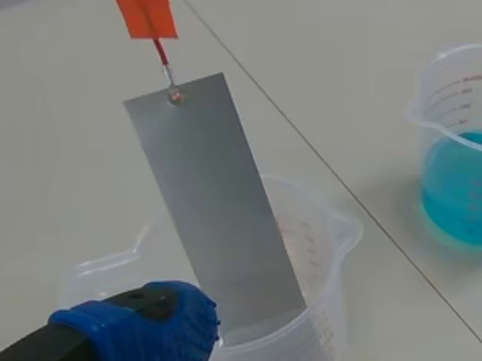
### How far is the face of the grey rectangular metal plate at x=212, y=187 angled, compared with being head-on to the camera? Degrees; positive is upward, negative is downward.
-7

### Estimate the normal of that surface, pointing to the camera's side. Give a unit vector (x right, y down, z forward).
x=-0.01, y=0.11, z=-0.99

